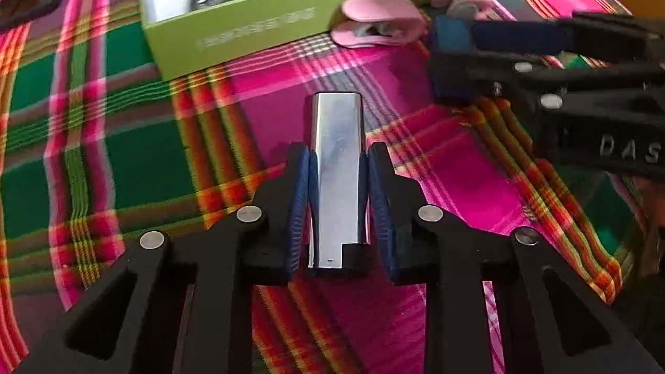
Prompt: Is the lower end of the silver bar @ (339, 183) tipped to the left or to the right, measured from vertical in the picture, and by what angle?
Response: 0 degrees

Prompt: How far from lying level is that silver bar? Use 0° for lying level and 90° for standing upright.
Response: 1 degree

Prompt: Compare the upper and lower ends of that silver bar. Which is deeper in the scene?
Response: the upper end

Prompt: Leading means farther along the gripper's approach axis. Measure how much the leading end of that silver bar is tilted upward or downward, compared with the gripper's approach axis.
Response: upward by 35 degrees

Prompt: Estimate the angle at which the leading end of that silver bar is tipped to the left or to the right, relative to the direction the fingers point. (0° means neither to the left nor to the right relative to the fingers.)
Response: to the right by 1 degree

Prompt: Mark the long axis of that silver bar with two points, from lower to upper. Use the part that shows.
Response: (338, 276) and (340, 90)

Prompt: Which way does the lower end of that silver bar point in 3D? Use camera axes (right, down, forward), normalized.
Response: [-0.02, 0.95, -0.31]

